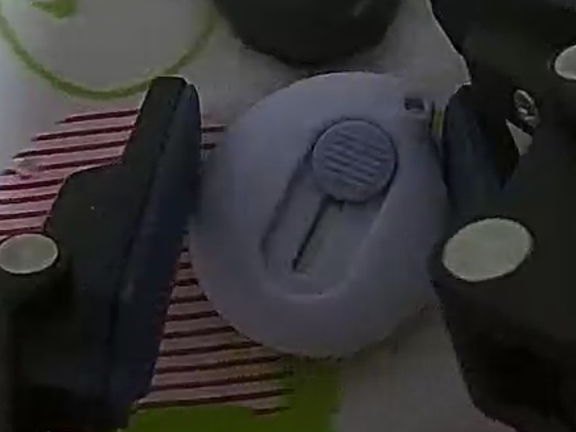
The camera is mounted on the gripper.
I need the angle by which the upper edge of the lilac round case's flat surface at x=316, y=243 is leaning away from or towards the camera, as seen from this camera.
2° away
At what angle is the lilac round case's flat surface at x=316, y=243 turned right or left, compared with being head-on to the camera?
5° left
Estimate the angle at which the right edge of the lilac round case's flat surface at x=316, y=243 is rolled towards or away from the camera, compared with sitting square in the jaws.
6° towards
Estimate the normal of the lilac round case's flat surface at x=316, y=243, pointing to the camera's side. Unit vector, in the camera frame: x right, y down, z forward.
(-0.12, -0.08, -0.99)
